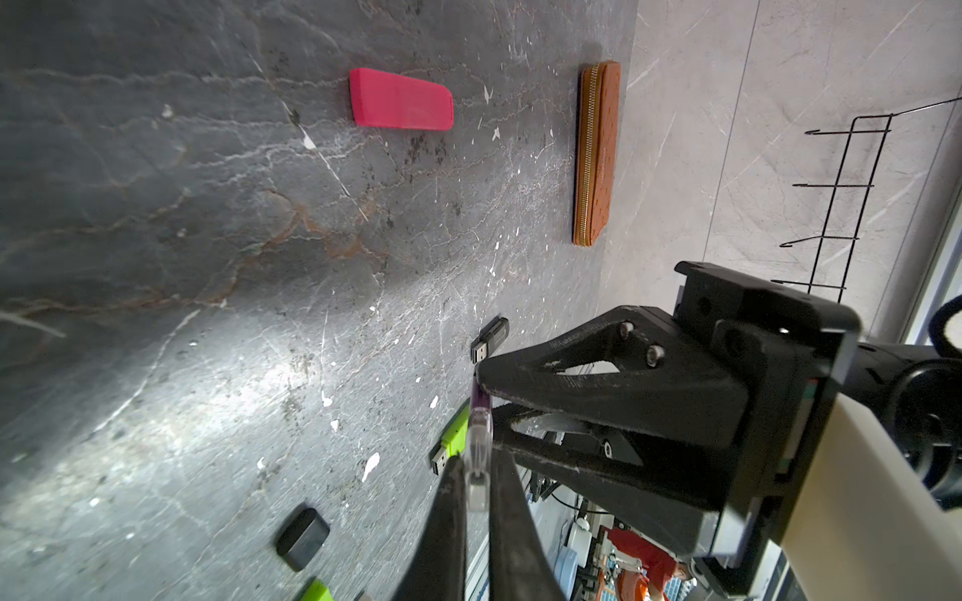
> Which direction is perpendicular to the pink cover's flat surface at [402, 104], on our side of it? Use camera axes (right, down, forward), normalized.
(0.86, 0.23, -0.46)
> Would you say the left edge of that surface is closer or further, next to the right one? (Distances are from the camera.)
closer
